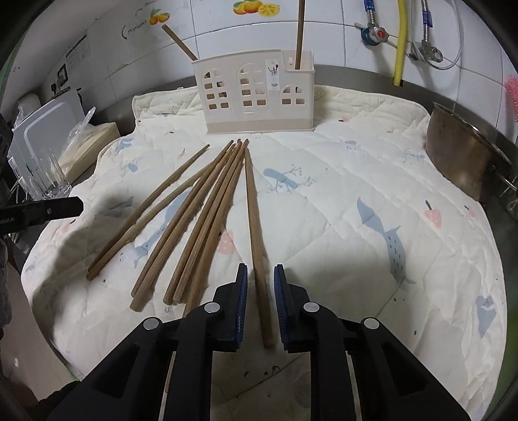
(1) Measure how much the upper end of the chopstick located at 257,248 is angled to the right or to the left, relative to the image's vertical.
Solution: To the left by 6°
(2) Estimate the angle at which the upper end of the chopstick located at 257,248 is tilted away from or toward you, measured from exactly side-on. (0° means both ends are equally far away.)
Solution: Away from me by 48°
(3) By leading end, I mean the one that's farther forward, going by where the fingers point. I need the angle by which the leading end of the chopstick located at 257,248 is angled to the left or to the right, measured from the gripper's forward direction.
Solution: To the left by 6°
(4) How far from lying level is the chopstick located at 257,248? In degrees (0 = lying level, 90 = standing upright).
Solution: 0°
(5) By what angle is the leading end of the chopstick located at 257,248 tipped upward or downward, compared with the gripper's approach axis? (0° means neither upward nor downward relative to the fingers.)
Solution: Upward by 31°
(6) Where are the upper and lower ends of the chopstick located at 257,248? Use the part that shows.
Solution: 247,148 and 267,347
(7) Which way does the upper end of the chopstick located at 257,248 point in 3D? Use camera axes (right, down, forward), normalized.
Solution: x=-0.09, y=-0.68, z=0.73
